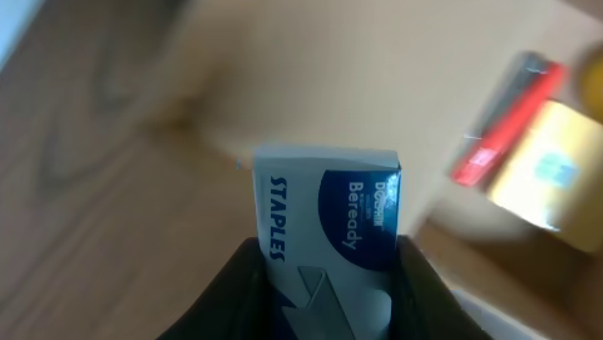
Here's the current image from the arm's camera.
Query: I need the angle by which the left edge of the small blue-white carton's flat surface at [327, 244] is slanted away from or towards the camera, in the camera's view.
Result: away from the camera by 2°
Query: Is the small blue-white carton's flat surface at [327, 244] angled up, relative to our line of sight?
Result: no
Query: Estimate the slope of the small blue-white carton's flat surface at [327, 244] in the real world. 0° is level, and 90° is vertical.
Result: 10°
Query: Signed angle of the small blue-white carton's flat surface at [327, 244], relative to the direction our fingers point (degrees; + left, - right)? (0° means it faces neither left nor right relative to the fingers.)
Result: 2
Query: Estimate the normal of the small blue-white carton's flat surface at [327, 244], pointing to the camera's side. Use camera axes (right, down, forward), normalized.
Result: (-0.09, 0.29, -0.95)
